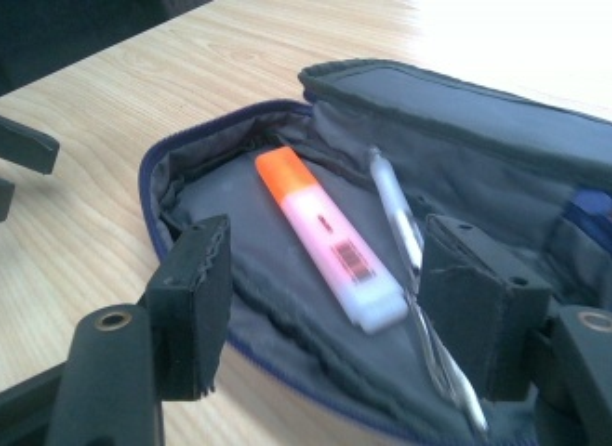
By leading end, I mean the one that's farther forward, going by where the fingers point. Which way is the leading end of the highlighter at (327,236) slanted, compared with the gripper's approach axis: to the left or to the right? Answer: left
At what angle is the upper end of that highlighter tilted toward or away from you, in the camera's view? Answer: away by 38 degrees
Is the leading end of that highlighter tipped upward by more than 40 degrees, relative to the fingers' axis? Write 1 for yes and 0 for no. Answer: 0
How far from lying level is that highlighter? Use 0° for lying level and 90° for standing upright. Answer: 1 degree
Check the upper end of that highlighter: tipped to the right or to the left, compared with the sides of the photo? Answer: left
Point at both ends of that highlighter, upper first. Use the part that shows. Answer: (266,150) and (391,326)
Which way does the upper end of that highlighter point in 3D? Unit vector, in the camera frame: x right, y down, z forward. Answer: x=-0.44, y=-0.64, z=0.63
